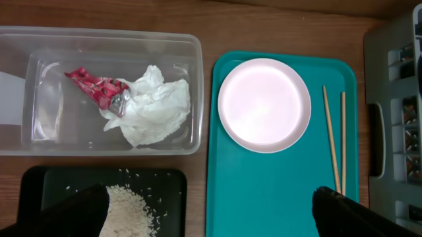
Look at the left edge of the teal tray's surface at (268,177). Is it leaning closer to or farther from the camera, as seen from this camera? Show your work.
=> Normal (right, down, forward): (0.10, -0.08, -0.99)
Result: closer
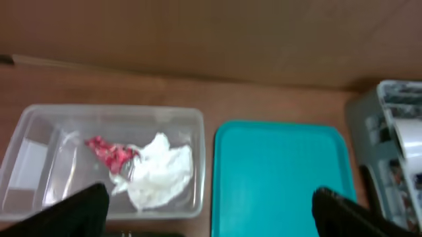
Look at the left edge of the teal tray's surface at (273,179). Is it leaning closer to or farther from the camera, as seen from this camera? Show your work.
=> Normal (right, down, forward): (0.08, -0.37, -0.92)
Result: closer
